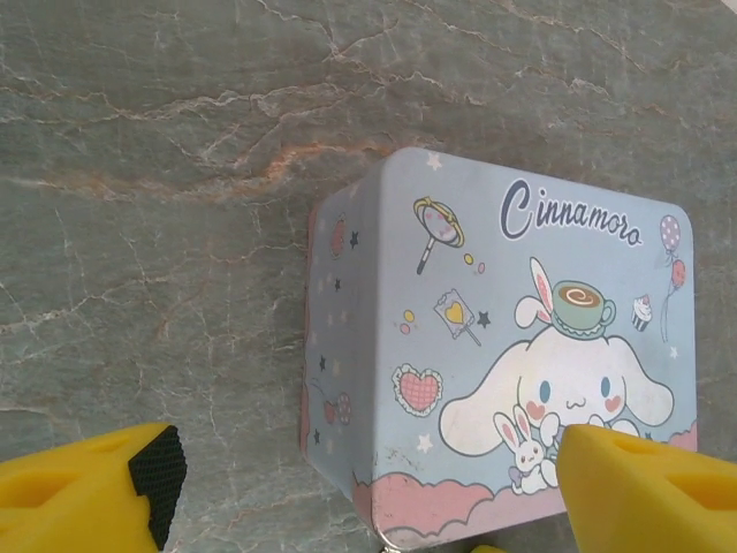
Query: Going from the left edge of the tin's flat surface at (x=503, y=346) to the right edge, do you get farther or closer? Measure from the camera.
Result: farther
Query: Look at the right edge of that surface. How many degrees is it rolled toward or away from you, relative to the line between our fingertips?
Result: away from me by 28°
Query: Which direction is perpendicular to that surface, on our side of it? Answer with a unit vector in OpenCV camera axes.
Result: (0.45, -0.04, -0.89)
